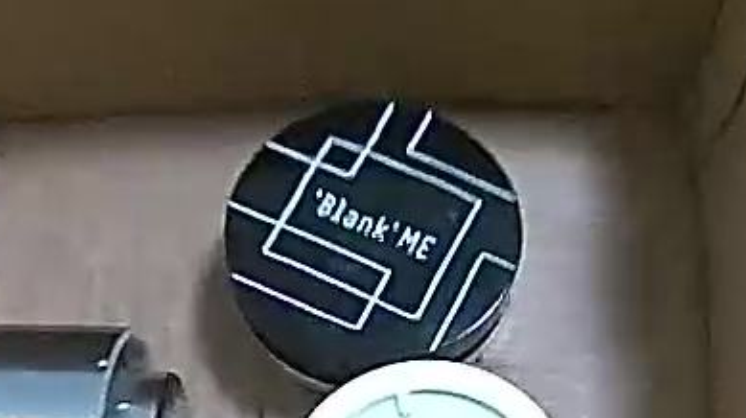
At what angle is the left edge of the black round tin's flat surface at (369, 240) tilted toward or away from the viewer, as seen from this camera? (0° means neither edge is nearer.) Away from the viewer by 3°.
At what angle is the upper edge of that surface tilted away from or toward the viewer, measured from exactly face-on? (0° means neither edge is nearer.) Away from the viewer by 25°.
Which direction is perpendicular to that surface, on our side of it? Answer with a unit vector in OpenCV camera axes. [-0.04, -0.44, -0.90]
